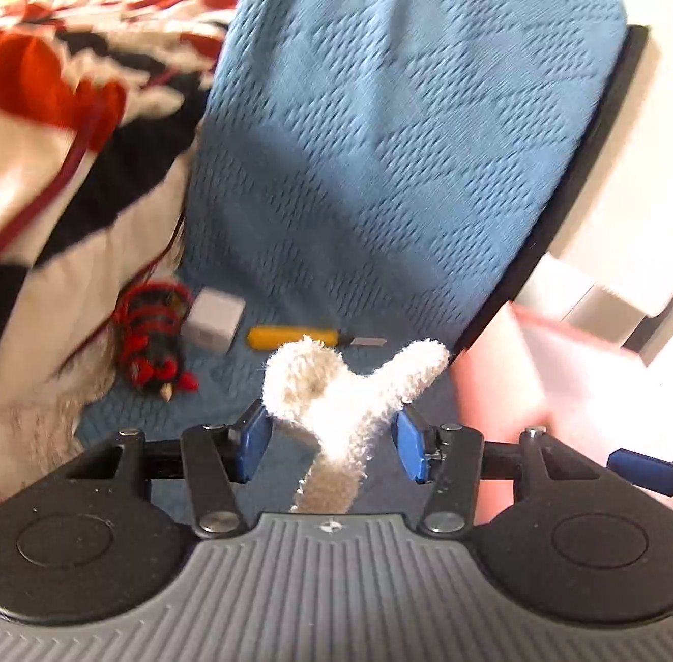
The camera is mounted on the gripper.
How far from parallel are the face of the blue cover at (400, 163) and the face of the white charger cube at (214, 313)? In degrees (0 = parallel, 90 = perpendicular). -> 84°
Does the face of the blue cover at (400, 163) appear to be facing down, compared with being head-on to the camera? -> Yep
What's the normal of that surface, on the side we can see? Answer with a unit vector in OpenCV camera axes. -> (-0.06, 0.62, -0.79)
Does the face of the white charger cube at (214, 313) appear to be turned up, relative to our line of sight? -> Yep
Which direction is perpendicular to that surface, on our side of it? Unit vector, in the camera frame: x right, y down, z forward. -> (0.35, -0.65, -0.68)
